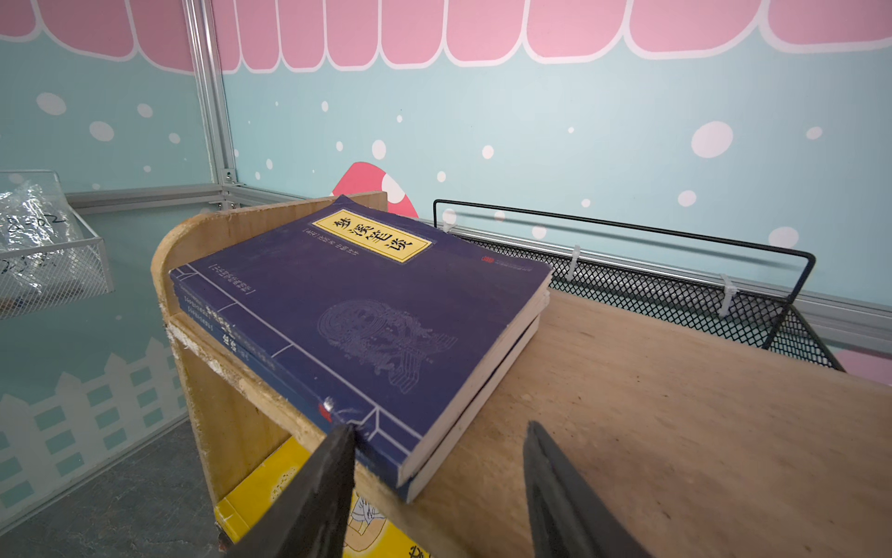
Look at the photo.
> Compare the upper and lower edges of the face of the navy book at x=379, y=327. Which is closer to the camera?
The lower edge
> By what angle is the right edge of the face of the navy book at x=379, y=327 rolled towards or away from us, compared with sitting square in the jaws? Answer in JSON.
{"direction": "none", "degrees": 0}
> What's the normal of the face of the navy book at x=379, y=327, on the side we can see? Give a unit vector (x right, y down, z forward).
[0.01, -0.84, -0.54]
